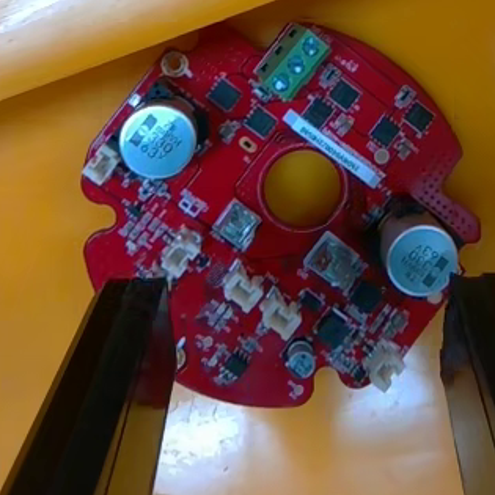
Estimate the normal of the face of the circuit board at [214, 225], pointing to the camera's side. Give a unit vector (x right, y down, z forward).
[0.00, 0.34, -0.94]
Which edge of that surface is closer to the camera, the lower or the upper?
The upper edge
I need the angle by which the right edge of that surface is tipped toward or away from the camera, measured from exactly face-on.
3 degrees toward the camera
